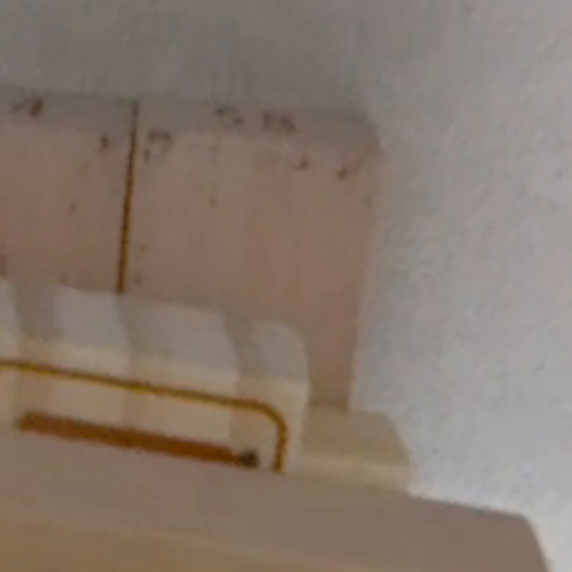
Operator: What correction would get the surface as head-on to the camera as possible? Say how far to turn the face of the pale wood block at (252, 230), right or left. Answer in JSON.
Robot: {"turn": "left", "degrees": 3}
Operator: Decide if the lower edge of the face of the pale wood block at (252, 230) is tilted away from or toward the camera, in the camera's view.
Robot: away
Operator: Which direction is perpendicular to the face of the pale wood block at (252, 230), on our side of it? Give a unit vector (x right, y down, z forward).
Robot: (0.06, 0.28, -0.96)
